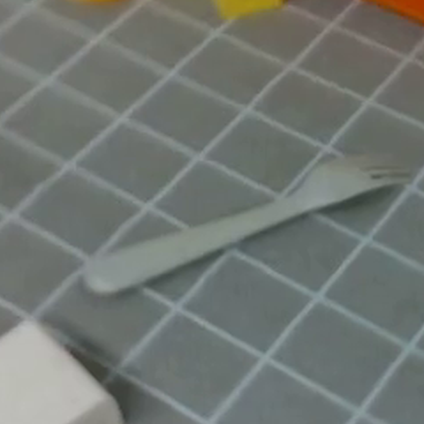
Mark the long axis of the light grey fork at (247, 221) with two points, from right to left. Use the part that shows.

(402, 154) and (88, 290)

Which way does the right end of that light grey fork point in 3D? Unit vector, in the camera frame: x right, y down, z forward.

x=0.90, y=-0.39, z=0.20

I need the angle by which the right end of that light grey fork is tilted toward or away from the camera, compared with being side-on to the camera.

away by 13 deg

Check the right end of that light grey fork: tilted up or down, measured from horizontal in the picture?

up

